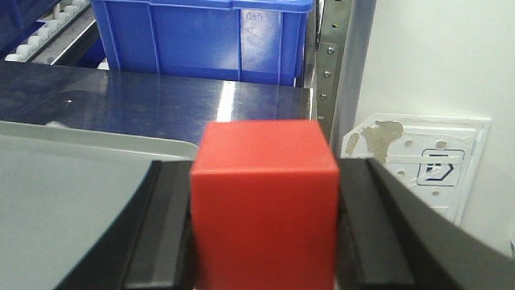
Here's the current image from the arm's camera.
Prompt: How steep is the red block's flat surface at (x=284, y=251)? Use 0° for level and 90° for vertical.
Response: 79 degrees

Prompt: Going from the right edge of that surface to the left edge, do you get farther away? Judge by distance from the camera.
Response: no

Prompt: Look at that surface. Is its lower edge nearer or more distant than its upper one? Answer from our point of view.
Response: more distant

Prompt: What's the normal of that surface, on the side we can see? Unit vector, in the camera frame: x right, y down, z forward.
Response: x=0.09, y=0.41, z=-0.91

